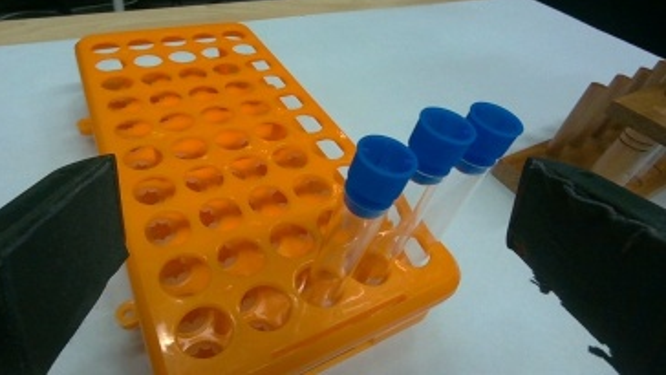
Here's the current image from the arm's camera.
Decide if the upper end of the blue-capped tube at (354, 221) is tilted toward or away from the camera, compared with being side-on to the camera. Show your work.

Ends: upper (394, 139); lower (314, 305)
Axis, lower to upper (right, down, forward): (0.23, -0.61, -0.76)
Result: toward

